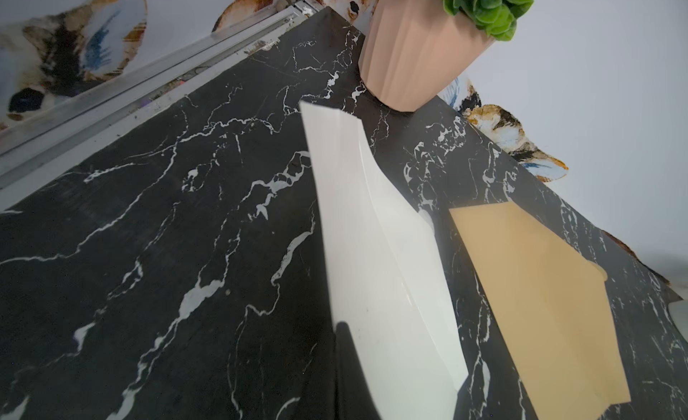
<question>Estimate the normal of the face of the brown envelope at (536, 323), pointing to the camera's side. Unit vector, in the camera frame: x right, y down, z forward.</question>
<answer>(0.39, -0.40, -0.83)</answer>
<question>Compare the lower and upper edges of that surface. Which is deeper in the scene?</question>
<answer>Upper.</answer>
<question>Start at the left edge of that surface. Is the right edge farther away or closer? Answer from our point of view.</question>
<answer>Farther away.</answer>
